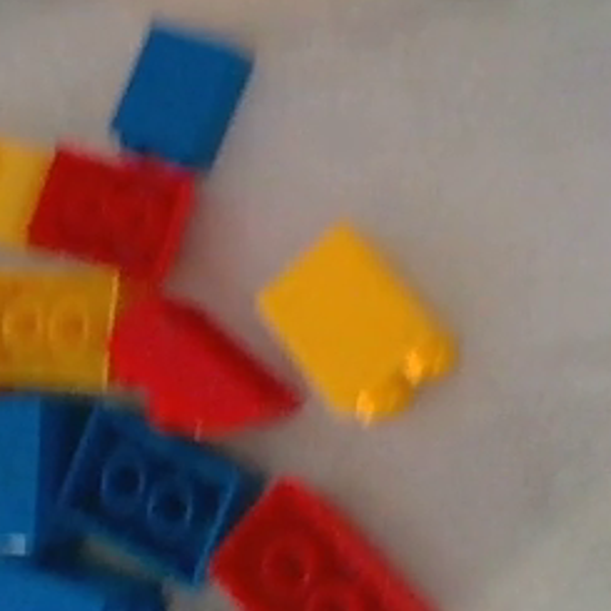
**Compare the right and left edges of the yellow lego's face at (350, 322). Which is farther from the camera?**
Left.

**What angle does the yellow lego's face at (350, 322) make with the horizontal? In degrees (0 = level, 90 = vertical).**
1 deg.

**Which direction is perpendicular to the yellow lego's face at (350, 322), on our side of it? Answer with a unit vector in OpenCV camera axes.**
[-0.33, -0.10, -0.94]

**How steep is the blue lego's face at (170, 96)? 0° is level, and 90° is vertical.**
2 deg.

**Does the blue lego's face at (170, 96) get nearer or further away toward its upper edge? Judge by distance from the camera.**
Further away.

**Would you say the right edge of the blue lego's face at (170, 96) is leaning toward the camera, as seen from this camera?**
Yes.

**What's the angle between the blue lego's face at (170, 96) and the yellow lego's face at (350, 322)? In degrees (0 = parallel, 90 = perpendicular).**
1 deg.

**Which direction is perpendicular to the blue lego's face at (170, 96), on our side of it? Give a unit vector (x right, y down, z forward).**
[-0.33, -0.10, -0.94]

